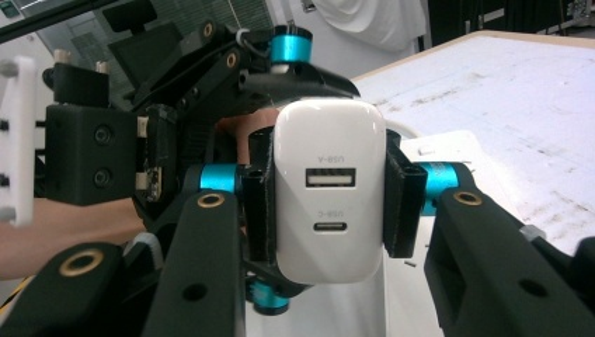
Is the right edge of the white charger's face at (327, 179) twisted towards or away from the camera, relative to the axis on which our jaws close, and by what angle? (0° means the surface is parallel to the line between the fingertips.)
1 deg towards.
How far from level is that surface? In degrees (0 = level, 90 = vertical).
66 deg.
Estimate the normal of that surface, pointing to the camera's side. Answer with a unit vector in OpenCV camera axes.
[-0.01, 0.09, -1.00]
